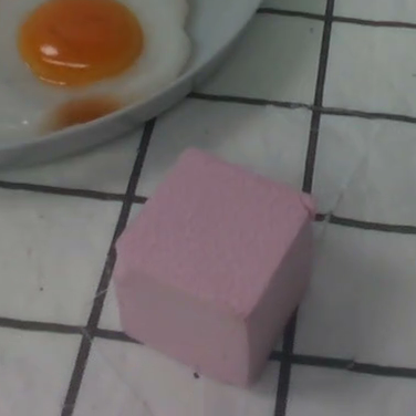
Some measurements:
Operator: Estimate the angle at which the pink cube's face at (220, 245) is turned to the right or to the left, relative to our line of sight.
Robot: 1° left
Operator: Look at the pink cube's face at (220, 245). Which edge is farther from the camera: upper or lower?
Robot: upper
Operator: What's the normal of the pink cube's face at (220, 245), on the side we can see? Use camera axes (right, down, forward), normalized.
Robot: x=-0.03, y=-0.58, z=-0.82
